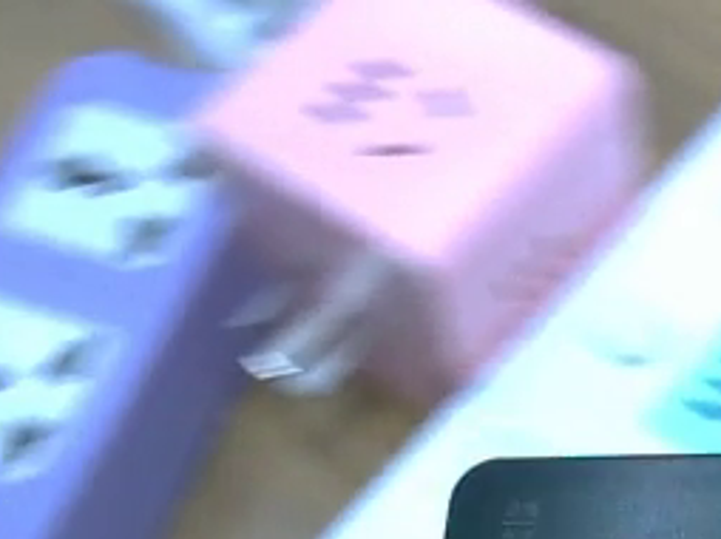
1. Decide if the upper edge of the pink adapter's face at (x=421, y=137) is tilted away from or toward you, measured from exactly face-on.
away
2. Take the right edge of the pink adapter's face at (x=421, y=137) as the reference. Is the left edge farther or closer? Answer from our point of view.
farther
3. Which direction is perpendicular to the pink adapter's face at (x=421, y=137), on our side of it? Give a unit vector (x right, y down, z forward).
[-0.22, -0.62, -0.75]
